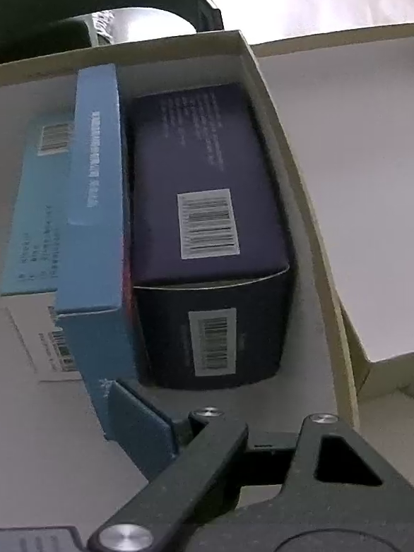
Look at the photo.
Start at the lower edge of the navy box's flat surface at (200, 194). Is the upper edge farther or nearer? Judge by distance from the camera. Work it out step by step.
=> Normal (right, down, forward): (-0.05, -0.65, -0.75)
Result: farther
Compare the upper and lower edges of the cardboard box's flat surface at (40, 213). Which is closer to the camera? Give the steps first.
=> Normal (right, down, forward): (0.00, -0.64, -0.77)
Result: lower
